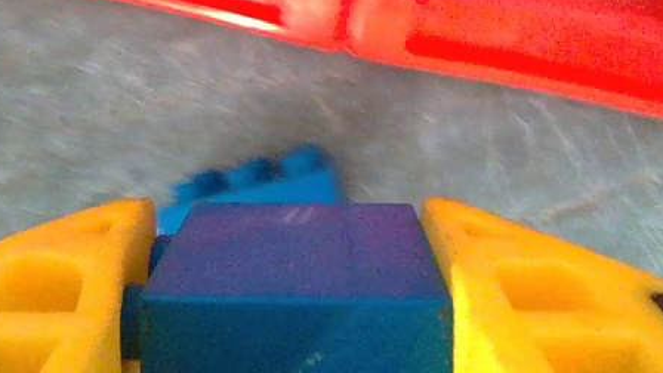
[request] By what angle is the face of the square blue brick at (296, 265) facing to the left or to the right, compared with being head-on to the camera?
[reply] To the right by 2 degrees.
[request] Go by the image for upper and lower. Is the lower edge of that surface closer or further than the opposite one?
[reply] Closer.
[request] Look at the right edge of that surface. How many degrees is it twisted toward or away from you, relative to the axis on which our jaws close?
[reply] Away from me by 1 degree.
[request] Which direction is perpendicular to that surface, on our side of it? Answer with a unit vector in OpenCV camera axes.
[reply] [0.04, -0.91, -0.42]
